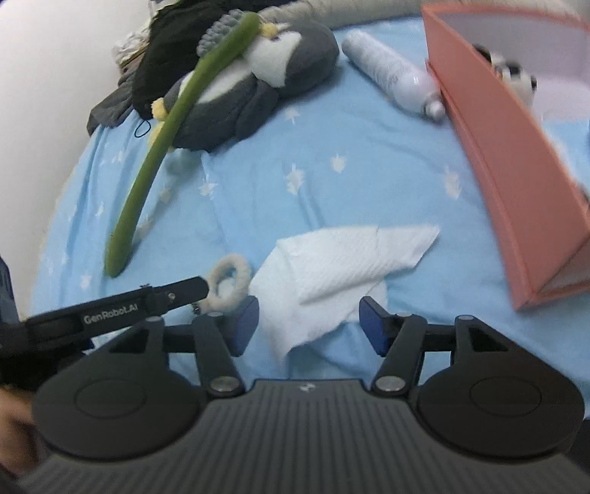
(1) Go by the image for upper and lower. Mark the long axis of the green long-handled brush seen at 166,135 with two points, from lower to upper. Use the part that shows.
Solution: 110,276 and 251,11
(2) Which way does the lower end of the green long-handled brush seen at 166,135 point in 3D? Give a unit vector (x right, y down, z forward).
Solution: (-0.44, 0.90, 0.07)
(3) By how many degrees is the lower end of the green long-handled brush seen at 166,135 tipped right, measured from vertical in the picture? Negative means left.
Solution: -28
